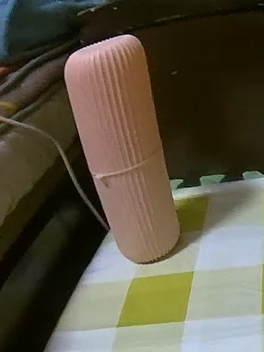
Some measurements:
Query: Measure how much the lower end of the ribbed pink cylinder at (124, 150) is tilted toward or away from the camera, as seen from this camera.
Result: away by 22°
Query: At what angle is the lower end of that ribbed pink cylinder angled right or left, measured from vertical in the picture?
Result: right by 14°
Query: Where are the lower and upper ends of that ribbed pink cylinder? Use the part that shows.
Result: (156, 259) and (100, 41)
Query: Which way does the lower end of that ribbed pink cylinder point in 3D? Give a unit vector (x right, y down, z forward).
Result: (0.28, 0.87, 0.41)
